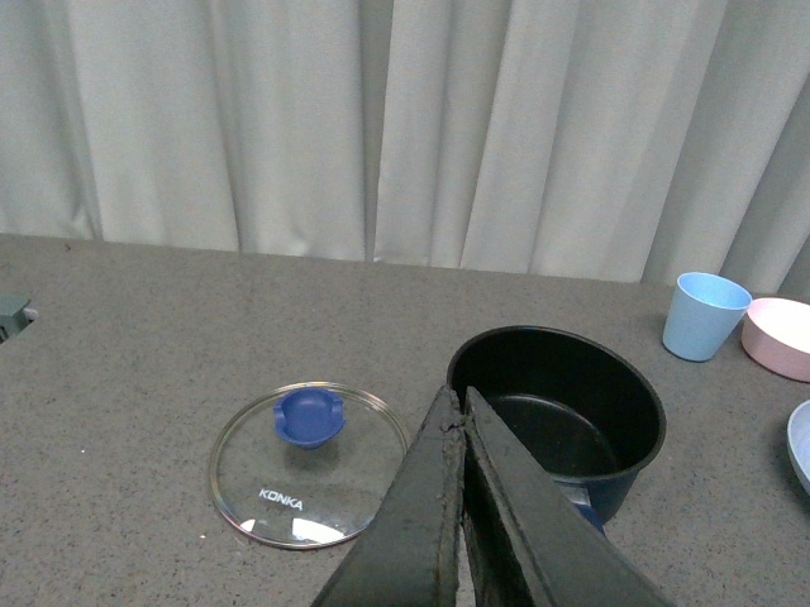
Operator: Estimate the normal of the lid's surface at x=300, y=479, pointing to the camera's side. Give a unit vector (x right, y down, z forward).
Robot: x=0.07, y=-0.84, z=-0.54
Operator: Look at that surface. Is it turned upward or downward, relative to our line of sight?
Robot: upward
